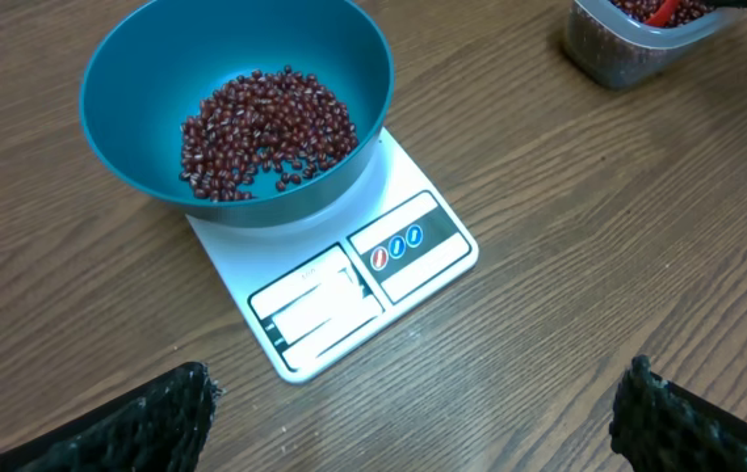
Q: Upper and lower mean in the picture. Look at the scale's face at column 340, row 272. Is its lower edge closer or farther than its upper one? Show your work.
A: Normal (right, down, forward): [0.02, -0.34, -0.94]
Result: Closer.
